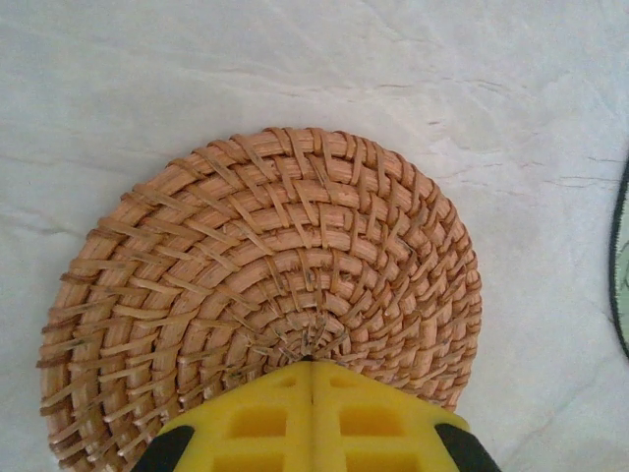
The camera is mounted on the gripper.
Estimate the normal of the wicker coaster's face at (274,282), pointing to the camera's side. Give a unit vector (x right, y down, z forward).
(0.33, 0.21, -0.92)
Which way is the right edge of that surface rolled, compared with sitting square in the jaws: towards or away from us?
away from us
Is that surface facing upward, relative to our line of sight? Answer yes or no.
no
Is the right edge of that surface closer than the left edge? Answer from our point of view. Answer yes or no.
no
